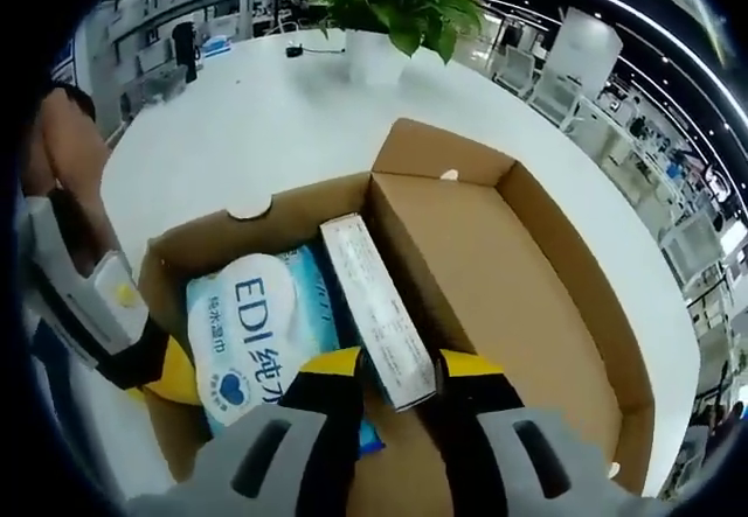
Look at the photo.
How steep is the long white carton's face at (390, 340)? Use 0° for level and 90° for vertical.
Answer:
6 deg
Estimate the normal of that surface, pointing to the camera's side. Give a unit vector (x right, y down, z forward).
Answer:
x=0.04, y=-0.44, z=-0.89
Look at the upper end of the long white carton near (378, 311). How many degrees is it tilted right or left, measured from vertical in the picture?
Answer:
23 deg left
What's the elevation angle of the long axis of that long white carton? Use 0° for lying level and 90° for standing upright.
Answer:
1 deg
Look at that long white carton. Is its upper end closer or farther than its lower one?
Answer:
farther
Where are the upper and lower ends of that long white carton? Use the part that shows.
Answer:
(340, 216) and (420, 402)
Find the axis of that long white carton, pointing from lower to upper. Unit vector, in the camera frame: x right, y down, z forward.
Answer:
x=-0.37, y=-0.83, z=0.41
